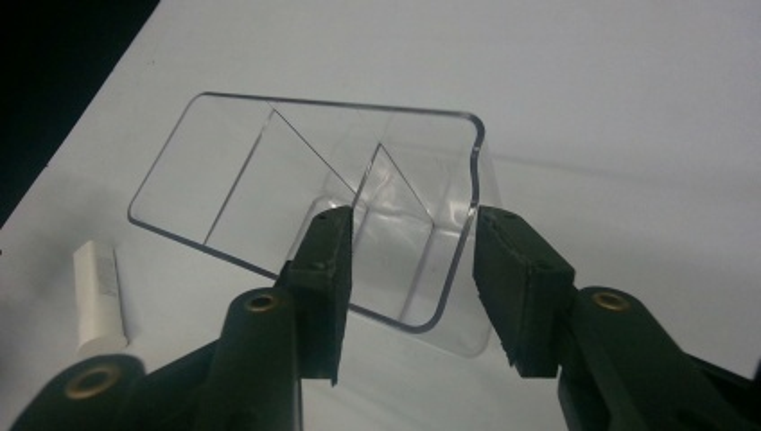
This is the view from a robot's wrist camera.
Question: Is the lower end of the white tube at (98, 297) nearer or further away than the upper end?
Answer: Nearer

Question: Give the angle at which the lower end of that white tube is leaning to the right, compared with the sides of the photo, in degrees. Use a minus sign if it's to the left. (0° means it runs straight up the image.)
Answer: 6

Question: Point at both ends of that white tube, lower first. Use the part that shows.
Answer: (104, 354) and (92, 241)

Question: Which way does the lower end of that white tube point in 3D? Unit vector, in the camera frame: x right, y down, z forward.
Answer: [0.51, 0.62, -0.59]

